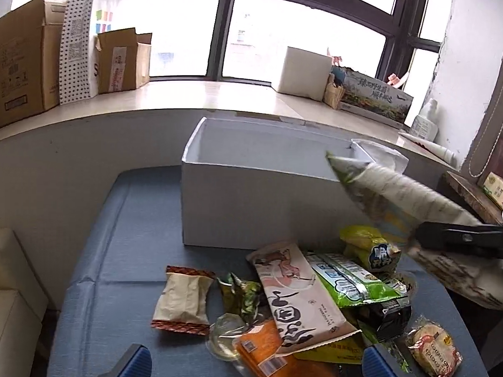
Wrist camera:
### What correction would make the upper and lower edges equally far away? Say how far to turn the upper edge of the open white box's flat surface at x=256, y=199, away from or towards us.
turn it away from us by 33 degrees

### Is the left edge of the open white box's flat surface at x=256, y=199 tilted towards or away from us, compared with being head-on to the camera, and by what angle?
towards us by 6 degrees

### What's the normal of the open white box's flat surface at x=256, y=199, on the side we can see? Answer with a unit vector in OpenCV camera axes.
[0.08, 0.50, -0.86]

